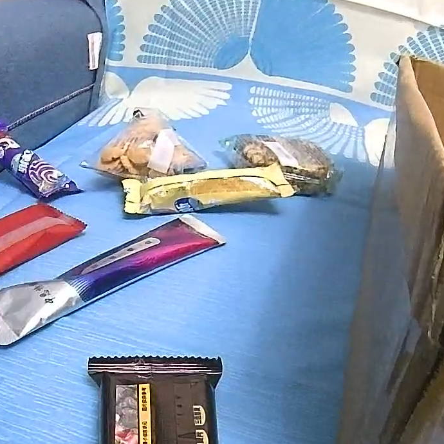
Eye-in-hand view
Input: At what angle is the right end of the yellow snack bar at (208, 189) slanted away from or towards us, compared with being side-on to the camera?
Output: 8 degrees away from us
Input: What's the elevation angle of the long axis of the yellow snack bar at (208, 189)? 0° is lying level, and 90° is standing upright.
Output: 8 degrees
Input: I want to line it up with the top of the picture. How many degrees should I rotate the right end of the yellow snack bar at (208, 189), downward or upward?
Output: turn it 8 degrees downward
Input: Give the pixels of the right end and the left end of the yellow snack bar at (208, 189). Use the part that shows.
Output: (293, 180) and (123, 202)
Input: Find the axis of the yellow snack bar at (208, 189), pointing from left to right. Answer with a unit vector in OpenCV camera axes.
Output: (0.98, -0.14, 0.15)
